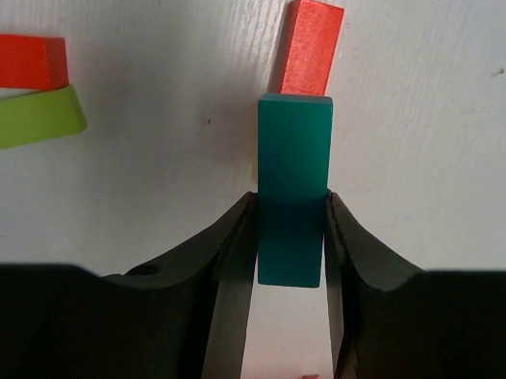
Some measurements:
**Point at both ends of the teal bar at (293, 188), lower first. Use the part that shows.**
(293, 287) and (293, 93)

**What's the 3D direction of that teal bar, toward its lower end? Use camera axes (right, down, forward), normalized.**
[0.04, 0.92, 0.40]

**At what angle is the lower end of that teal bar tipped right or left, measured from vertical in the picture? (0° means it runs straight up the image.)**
0°

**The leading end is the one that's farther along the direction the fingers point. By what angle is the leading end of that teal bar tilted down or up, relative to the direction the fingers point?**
up by 58°

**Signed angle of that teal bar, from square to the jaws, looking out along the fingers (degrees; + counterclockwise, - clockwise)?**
0

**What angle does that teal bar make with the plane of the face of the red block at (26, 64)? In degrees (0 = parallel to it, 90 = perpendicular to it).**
1°

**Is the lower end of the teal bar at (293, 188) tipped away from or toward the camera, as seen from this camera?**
away

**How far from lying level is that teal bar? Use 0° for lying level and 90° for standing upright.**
1°

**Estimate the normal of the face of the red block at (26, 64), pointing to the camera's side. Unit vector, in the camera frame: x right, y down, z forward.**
[0.09, 0.38, -0.92]

